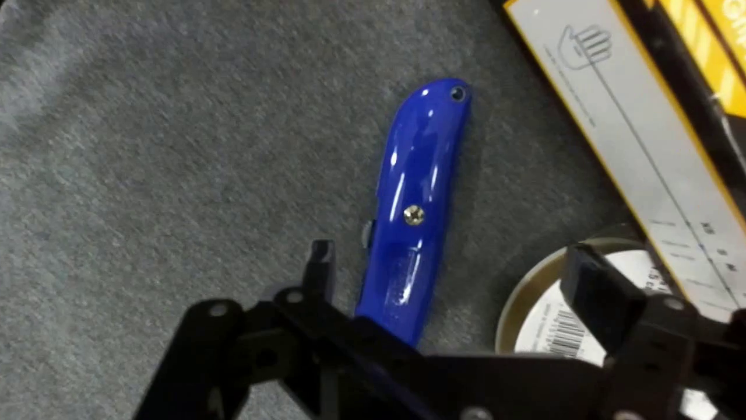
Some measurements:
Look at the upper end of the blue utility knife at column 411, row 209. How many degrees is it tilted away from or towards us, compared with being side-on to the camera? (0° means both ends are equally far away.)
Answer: 10° towards
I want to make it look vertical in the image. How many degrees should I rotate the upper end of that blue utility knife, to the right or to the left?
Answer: turn it 9° left
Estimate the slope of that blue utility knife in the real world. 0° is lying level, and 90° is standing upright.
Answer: 0°
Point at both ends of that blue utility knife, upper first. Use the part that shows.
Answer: column 433, row 75 and column 389, row 342
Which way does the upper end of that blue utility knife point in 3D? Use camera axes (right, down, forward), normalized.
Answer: x=0.15, y=-0.97, z=-0.17
